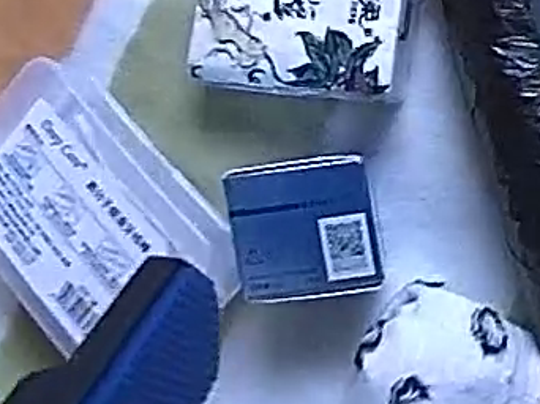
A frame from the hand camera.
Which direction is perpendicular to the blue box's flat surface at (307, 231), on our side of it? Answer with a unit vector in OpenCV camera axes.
x=-0.14, y=0.06, z=-0.99
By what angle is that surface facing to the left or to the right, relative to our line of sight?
Left by 6°.
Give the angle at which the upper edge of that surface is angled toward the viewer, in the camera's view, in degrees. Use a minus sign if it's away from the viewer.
5
